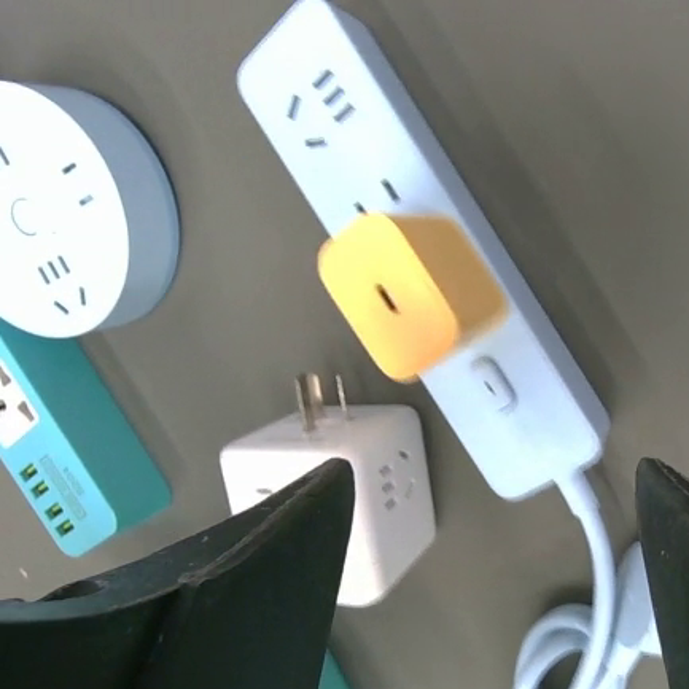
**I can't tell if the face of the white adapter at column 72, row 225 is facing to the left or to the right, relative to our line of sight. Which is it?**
left

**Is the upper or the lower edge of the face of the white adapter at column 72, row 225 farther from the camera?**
lower

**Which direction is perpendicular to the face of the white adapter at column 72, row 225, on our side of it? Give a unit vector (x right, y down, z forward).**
x=-0.47, y=0.24, z=-0.85

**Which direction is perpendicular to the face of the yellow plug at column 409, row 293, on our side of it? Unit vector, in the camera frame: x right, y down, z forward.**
x=-0.52, y=0.19, z=-0.83

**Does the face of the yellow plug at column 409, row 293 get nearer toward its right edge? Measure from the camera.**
yep

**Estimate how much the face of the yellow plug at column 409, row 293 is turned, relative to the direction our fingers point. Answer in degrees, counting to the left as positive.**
21

